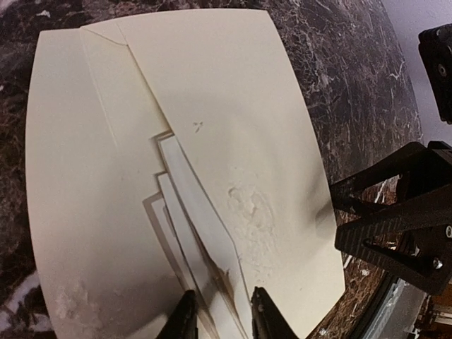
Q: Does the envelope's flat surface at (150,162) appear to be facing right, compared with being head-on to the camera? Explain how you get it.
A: Normal (right, down, forward): x=0.56, y=-0.04, z=-0.83
Result: Yes
